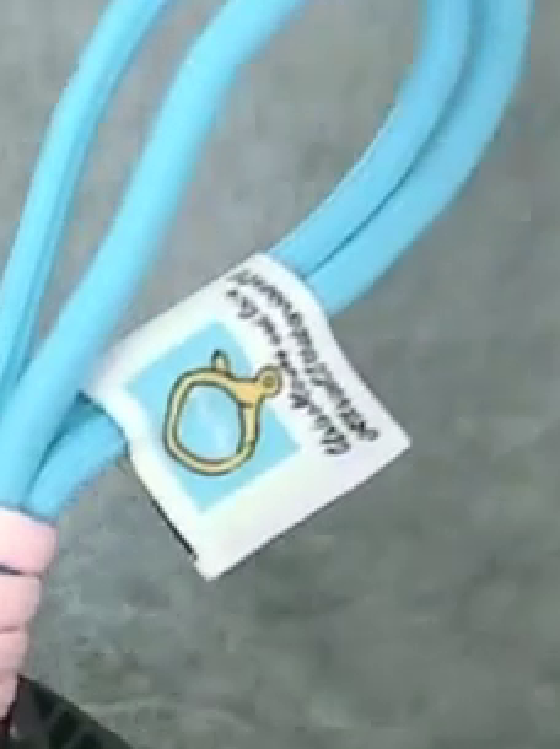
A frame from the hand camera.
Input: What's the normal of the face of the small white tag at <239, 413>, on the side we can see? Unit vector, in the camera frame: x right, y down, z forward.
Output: (0.11, -0.13, -0.99)
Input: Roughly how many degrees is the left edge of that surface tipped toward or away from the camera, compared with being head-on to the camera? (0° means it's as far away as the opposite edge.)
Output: Toward by 5°
